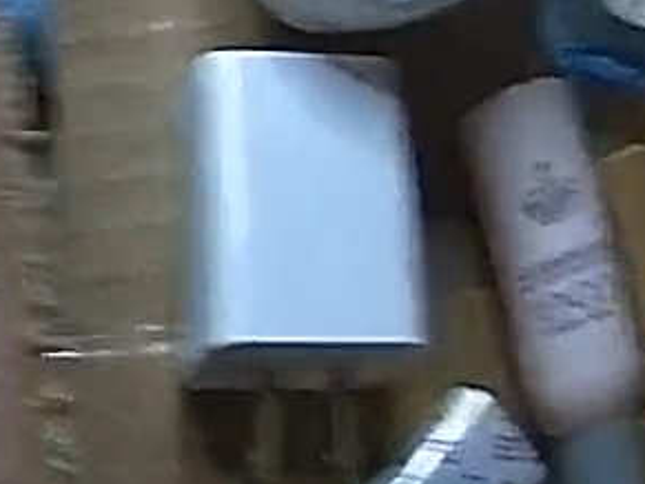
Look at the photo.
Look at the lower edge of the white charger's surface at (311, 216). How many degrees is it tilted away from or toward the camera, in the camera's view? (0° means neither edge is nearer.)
24° toward the camera
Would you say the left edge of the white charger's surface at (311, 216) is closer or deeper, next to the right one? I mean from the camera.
closer
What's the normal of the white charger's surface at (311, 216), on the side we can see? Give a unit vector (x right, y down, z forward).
[0.32, -0.37, -0.87]
